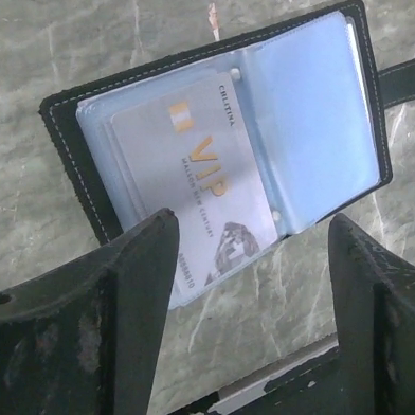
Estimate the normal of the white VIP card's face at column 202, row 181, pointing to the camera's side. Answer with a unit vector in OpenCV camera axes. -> [0.44, 0.25, -0.86]
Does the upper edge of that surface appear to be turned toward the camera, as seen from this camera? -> Yes
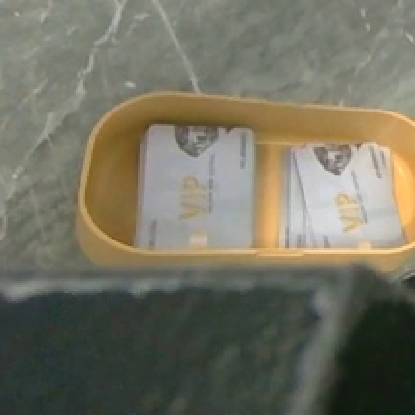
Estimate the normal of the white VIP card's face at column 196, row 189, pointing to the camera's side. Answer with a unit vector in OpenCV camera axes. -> [0.16, -0.44, -0.88]
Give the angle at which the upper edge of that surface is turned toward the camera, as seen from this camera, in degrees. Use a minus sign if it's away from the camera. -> -28
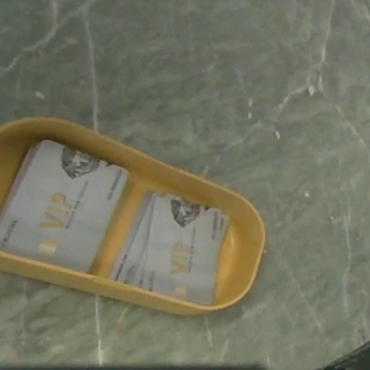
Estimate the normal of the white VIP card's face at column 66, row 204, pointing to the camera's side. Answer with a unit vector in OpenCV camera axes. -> [0.43, -0.26, -0.86]
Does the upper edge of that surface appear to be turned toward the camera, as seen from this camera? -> No
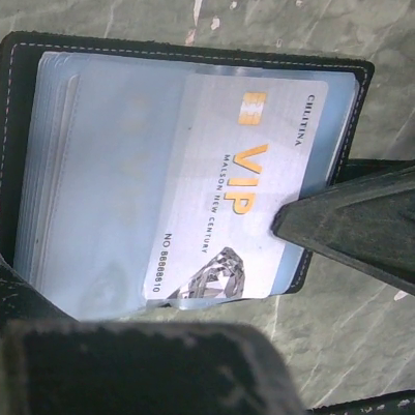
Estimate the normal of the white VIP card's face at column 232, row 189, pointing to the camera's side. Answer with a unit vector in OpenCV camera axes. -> [0.68, 0.32, -0.67]
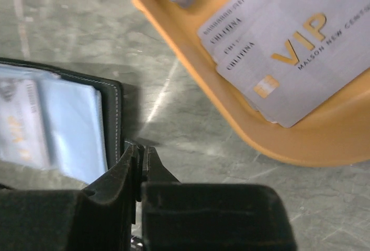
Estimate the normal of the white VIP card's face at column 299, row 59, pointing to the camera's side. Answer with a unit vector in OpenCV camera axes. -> [-0.21, 0.40, -0.89]
